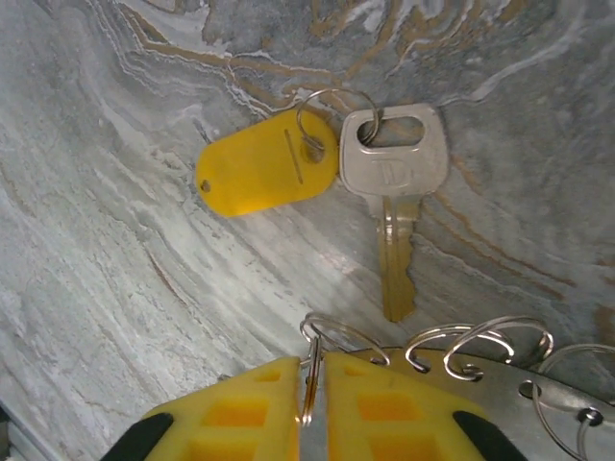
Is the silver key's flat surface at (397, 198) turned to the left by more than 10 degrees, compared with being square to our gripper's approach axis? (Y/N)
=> Y
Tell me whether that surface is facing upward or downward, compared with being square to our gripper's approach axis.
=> up
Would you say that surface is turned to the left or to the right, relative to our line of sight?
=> left
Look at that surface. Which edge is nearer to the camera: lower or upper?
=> the upper edge
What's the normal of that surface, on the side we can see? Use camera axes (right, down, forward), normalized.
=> x=-0.47, y=0.26, z=-0.84
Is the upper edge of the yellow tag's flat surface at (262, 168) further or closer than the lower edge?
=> closer
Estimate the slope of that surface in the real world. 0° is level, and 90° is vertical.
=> 1 degree
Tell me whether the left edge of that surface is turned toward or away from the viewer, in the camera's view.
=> away
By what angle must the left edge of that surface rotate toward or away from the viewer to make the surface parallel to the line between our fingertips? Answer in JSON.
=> {"turn": "toward", "degrees": 28}
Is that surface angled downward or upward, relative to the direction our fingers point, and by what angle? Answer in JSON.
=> {"direction": "up", "degrees": 7}
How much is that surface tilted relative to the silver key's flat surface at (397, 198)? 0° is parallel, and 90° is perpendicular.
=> 2 degrees
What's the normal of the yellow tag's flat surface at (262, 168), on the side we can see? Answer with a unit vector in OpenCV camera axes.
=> x=-0.46, y=0.29, z=-0.84
